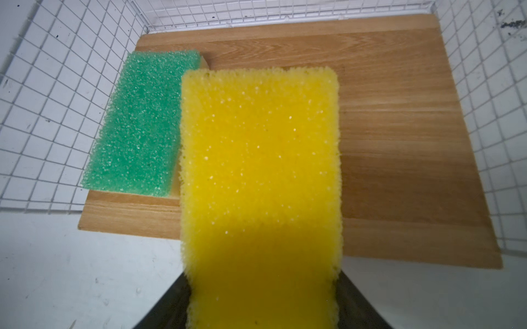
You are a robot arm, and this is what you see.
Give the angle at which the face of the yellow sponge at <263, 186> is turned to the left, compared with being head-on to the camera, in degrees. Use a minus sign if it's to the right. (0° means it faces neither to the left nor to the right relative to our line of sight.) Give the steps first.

Normal (right, down, forward): x=-0.04, y=-0.03, z=-1.00
Result: 2

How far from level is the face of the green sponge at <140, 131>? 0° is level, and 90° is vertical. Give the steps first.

Normal (right, down, forward): x=-0.12, y=-0.28, z=-0.95
Up: x=-0.12, y=-0.29, z=-0.95
Result: 0 degrees

